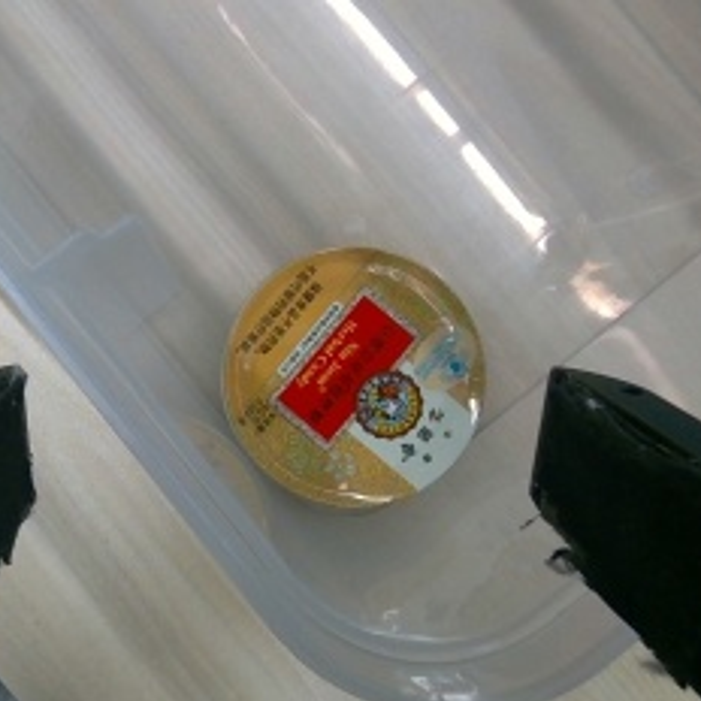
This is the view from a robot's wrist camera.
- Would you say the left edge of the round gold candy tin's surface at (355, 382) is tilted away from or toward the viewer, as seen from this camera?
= Toward.
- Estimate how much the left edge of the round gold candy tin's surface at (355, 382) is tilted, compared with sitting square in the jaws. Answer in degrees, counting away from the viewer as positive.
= 1
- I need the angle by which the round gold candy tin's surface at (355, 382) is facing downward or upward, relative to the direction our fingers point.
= 19 degrees up.
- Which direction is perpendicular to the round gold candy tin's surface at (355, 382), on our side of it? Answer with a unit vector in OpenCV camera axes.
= x=0.17, y=-0.03, z=-0.99
